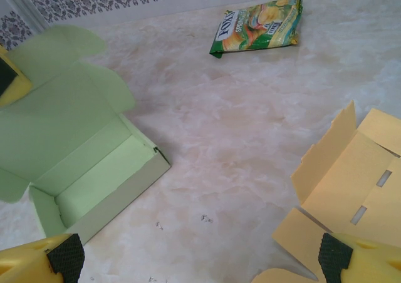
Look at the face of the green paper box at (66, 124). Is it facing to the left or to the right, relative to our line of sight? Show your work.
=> Normal (right, down, forward): x=0.65, y=0.56, z=-0.52
Result: To the right
